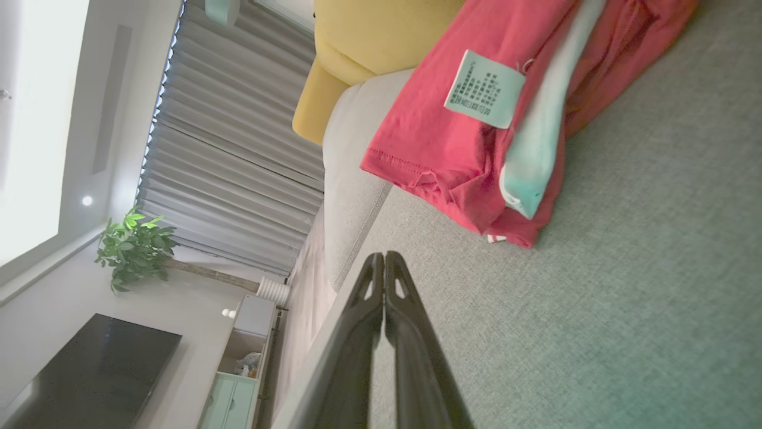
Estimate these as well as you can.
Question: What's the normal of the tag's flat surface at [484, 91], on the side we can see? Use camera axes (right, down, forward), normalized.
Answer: x=-0.04, y=0.31, z=-0.95

